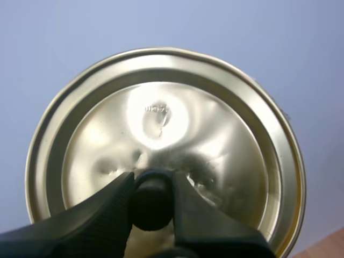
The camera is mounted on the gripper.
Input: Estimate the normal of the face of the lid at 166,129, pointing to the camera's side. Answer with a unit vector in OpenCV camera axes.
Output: [-0.08, 0.02, -1.00]
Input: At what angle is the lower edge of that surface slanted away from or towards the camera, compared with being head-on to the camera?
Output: 1° away
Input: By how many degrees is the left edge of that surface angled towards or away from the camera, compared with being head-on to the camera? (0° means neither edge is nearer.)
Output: 6° away
